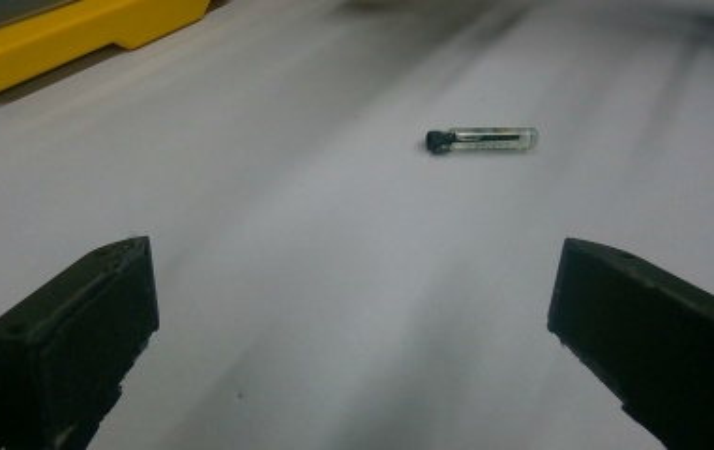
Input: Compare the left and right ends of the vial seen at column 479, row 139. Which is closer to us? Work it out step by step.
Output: Ends: left column 426, row 141; right column 537, row 137
Axis, right to left (right, down, forward): x=-0.98, y=0.06, z=-0.20
Result: Left
